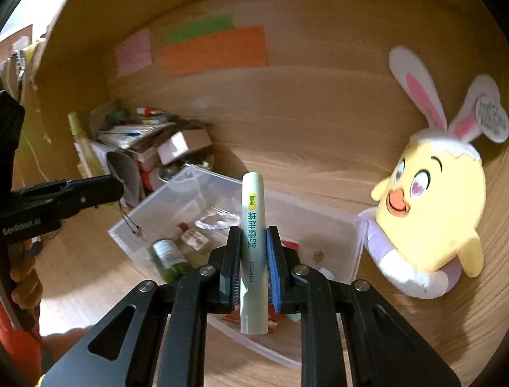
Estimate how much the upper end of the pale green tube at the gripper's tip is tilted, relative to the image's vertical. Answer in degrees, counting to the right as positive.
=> -2
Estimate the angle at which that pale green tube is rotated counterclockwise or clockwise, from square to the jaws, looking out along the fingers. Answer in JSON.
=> {"direction": "CCW", "degrees": 2}
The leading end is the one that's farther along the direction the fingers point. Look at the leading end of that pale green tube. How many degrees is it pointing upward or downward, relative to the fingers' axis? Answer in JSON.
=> {"direction": "up", "degrees": 47}
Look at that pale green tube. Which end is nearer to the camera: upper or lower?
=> lower
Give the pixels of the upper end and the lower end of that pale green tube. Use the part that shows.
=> (251,172) and (256,334)
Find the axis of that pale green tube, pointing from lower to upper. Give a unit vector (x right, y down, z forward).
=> [-0.03, -0.90, 0.43]
